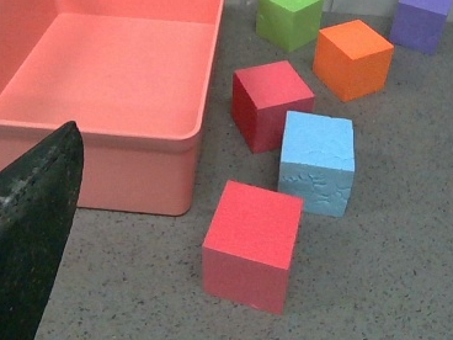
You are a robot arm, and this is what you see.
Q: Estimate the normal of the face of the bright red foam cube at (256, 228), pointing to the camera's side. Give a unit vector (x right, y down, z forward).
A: (0.03, -0.67, -0.75)
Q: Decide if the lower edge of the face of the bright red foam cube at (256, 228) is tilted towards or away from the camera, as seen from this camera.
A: Towards
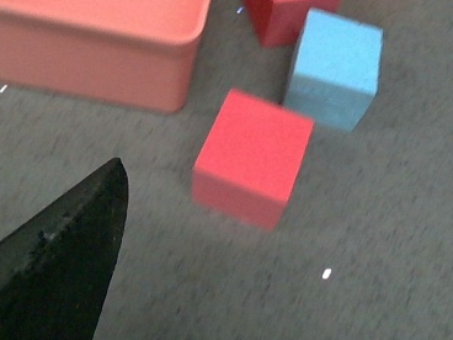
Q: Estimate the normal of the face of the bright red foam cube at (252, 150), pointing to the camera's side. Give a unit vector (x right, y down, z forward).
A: (0.09, -0.39, -0.92)
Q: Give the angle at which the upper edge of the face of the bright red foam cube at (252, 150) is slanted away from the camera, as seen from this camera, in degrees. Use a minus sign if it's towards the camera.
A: 25
